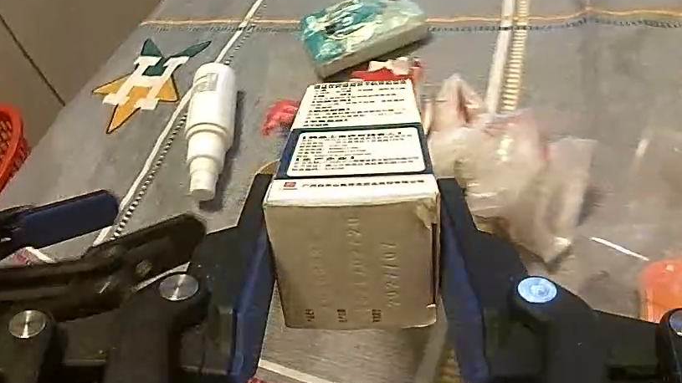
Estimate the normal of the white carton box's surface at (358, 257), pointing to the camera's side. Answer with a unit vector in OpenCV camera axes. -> x=-0.07, y=0.46, z=-0.89
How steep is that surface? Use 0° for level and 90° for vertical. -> 63°
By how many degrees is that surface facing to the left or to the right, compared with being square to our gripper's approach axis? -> 3° to the left
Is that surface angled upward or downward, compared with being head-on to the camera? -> downward
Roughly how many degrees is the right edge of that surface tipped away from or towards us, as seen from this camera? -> 3° towards us
